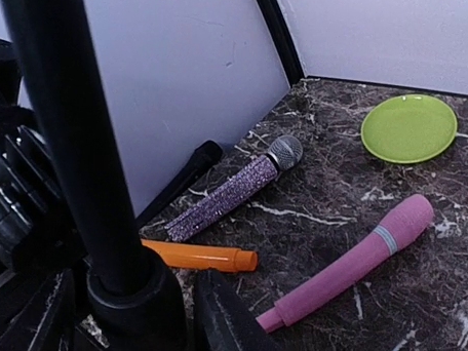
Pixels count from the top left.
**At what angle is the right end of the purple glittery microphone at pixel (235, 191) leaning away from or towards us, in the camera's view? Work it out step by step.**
Ends: right (298, 141); left (169, 237)
Axis, left to right (right, down, forward): (0.80, -0.59, 0.15)
Result: Away by 8°.

